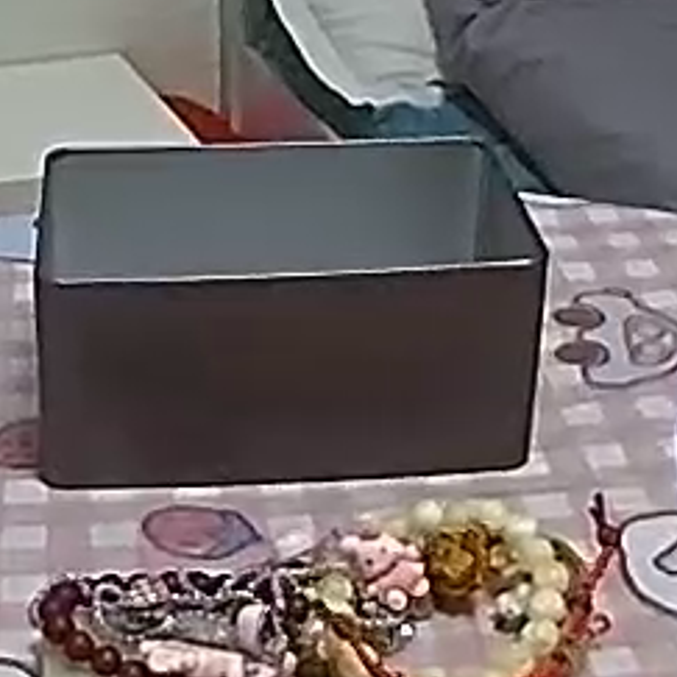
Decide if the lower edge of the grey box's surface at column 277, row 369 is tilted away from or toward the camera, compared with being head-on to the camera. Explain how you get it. Normal (right, down, forward): [0.13, 0.47, -0.87]
Result: Away
